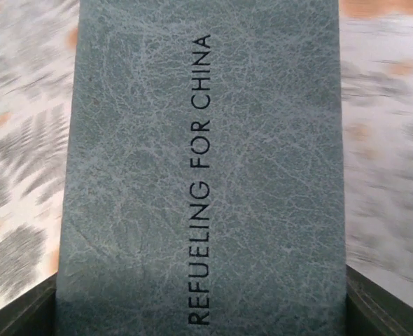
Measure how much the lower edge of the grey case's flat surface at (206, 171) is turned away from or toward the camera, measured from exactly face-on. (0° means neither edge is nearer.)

toward by 7°

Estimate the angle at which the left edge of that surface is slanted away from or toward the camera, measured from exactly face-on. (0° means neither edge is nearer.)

toward by 1°

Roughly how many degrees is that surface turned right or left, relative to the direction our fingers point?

right by 1°

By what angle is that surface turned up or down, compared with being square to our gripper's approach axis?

up by 33°

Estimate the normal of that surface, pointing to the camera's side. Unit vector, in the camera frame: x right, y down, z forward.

x=0.02, y=-0.14, z=-0.99

